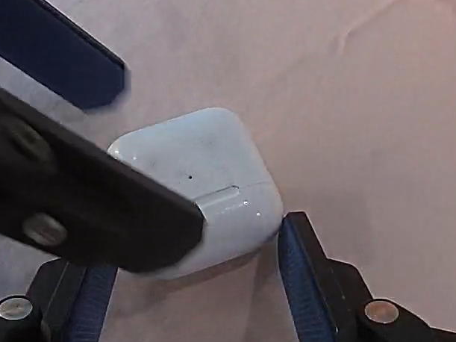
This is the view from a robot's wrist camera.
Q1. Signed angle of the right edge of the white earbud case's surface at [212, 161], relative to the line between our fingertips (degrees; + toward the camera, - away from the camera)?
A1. 0

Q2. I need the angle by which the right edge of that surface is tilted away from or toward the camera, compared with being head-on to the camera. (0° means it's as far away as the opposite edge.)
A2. Away from the camera by 2°

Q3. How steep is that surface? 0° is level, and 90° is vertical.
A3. 5°

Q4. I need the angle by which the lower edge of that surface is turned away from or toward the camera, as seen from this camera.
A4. Toward the camera by 20°

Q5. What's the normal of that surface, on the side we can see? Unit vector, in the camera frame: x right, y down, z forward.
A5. [0.07, -0.32, -0.95]

